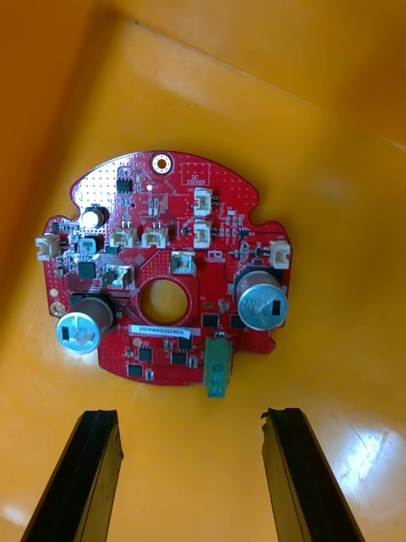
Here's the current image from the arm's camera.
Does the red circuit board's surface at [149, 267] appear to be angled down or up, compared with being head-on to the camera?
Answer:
down
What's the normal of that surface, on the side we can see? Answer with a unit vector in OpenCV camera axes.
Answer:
(-0.04, 0.31, -0.95)
